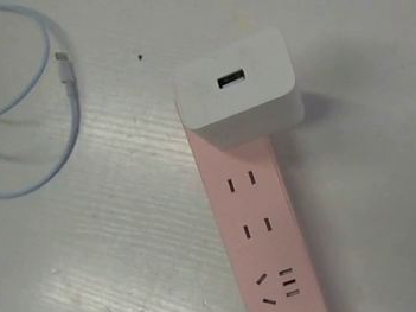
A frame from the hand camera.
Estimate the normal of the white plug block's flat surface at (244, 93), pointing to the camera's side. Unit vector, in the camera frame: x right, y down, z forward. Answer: x=-0.27, y=-0.18, z=-0.95
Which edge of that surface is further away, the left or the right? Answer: Left
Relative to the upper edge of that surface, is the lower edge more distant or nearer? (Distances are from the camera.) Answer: Nearer
